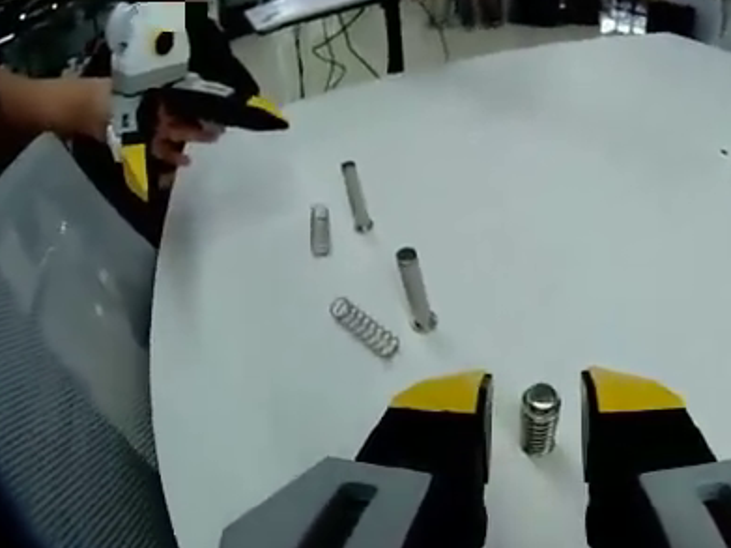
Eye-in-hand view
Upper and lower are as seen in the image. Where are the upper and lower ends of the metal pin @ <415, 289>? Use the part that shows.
<404, 247> and <426, 332>
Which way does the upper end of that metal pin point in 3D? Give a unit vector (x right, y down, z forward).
[-0.25, -0.71, -0.66]
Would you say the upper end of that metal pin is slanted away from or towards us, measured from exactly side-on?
towards us
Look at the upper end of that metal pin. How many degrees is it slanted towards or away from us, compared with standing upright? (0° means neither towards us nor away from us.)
away from us by 1°
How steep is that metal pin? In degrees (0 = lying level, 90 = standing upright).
89°
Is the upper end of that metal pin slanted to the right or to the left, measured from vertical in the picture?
to the left
